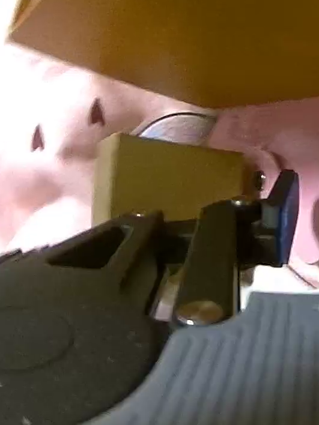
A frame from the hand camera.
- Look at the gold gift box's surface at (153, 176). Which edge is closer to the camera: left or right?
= Left
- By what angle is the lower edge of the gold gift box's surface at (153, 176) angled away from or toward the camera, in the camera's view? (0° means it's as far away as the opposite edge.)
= 1° away
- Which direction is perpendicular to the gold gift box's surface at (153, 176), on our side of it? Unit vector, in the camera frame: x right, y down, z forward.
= [0.34, 0.09, -0.93]
